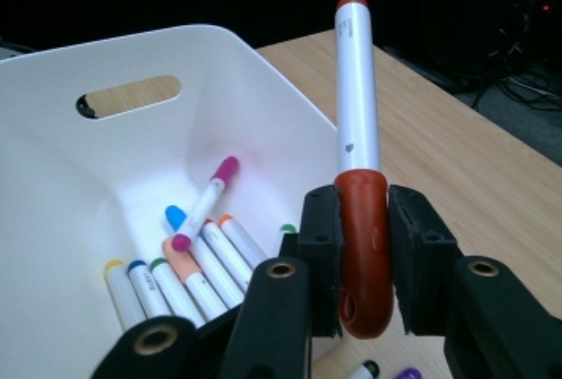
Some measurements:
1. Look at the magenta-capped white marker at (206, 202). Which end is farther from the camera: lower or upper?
Upper
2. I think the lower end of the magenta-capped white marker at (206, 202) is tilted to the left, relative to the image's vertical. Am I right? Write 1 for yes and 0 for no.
1
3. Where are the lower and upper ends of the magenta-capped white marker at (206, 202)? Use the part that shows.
(176, 250) and (234, 157)
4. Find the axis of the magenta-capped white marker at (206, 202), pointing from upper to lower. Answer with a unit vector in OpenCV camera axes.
(-0.22, 0.60, -0.77)
